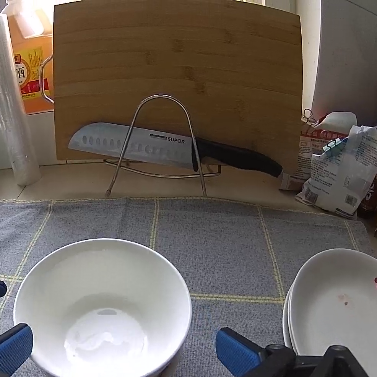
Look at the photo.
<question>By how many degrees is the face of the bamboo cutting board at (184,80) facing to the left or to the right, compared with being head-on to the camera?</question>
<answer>2° right</answer>
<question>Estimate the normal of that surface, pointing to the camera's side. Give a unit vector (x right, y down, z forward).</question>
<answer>(0.04, 0.23, -0.97)</answer>
